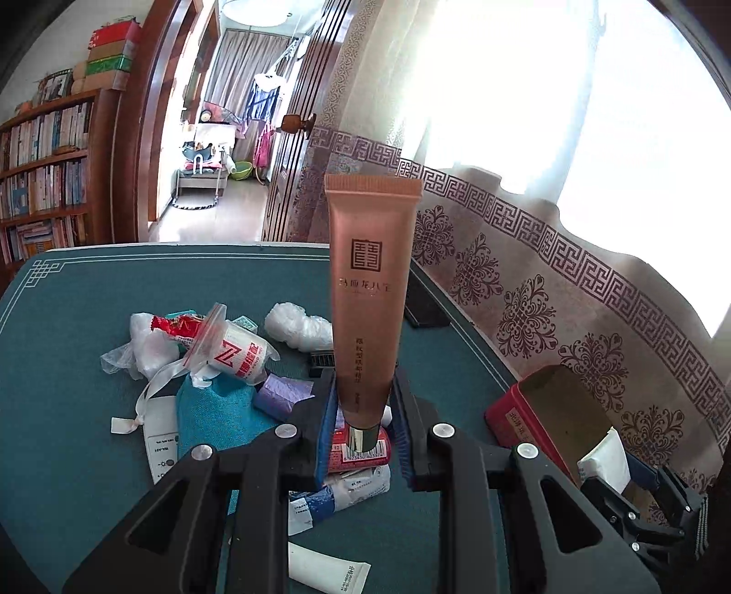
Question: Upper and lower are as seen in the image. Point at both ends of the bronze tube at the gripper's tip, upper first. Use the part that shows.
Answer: (372, 174) and (360, 449)

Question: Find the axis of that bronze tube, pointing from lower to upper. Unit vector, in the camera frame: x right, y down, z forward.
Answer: [0.04, -0.88, -0.47]

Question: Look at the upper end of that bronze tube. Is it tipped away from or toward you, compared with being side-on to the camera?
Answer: Toward me

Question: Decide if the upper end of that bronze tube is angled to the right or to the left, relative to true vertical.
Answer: To the left

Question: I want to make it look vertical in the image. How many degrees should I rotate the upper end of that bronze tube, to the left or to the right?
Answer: Turn it 3° to the left

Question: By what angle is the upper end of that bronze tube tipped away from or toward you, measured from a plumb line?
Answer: 2° away from me

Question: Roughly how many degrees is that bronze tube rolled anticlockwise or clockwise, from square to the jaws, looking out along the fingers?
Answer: 1° clockwise

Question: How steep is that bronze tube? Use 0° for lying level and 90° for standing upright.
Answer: 73°

